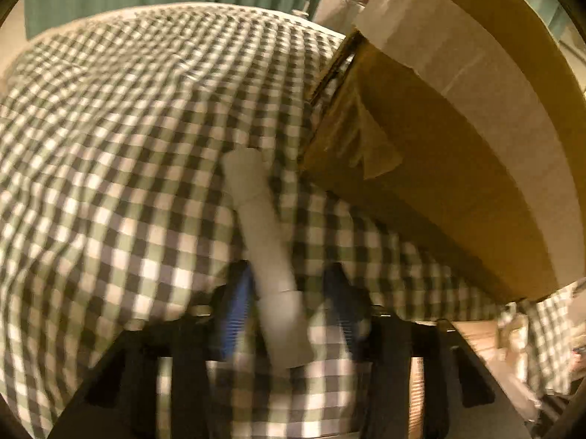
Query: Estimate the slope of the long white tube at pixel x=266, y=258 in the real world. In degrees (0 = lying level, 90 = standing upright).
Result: 0°.
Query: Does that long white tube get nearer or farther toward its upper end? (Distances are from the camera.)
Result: Farther.
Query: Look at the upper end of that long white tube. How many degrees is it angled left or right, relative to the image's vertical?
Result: 14° left.
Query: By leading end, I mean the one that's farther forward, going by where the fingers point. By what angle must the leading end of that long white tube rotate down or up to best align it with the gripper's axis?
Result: Turn it 52° down.
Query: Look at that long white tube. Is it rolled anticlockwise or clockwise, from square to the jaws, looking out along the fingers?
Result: Anticlockwise.
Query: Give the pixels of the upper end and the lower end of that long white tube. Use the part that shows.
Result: x=242, y=148 and x=296, y=367
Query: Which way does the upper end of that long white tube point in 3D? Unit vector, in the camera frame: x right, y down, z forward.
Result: (-0.26, -0.91, 0.32)
